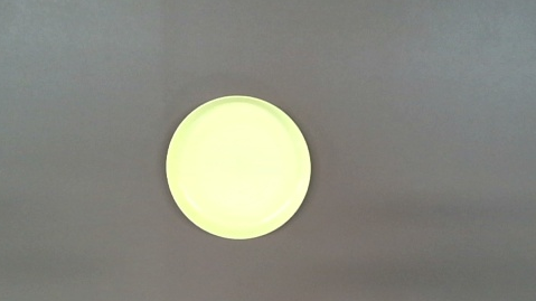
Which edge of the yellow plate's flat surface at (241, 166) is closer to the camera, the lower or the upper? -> the upper edge
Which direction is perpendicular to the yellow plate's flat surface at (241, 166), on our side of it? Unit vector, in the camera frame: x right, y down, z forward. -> (0.02, 0.11, -0.99)
